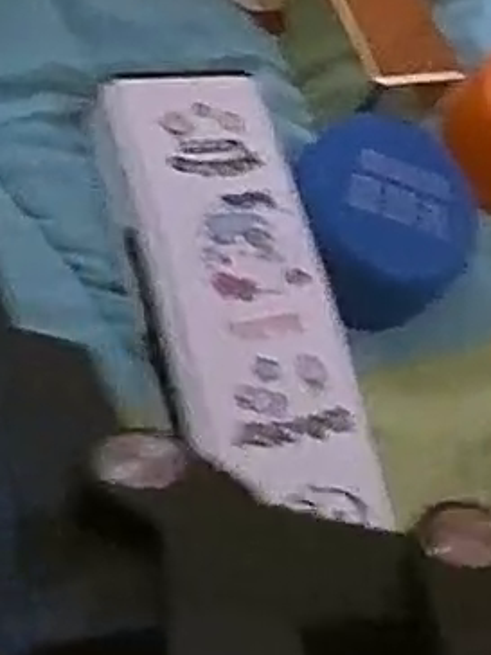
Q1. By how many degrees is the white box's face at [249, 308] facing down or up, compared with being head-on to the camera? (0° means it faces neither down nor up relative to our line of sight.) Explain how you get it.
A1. Normal (right, down, forward): (0.42, -0.41, -0.81)
Result: Up by 28°

